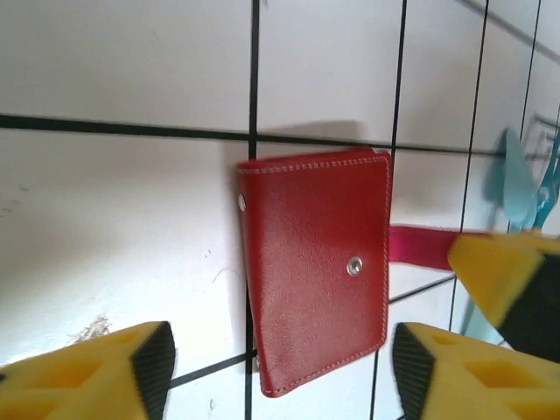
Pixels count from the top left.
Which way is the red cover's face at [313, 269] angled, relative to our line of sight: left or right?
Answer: Right.
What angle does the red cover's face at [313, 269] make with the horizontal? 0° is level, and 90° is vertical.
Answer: 8 deg.
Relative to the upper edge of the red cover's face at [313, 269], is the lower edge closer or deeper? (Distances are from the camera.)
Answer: Deeper.
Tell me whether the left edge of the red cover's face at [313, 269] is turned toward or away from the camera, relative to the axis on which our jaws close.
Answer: Toward.
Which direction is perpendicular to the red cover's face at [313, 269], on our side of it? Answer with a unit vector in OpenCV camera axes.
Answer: (0.49, 0.18, -0.85)
